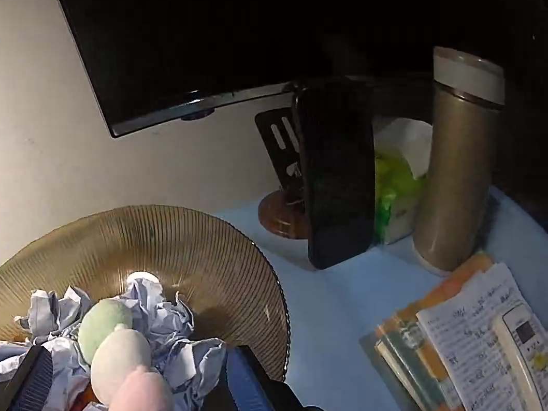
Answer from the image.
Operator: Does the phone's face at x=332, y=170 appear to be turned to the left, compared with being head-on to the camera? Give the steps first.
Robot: Normal (right, down, forward): (0.43, 0.36, -0.83)
Result: No.
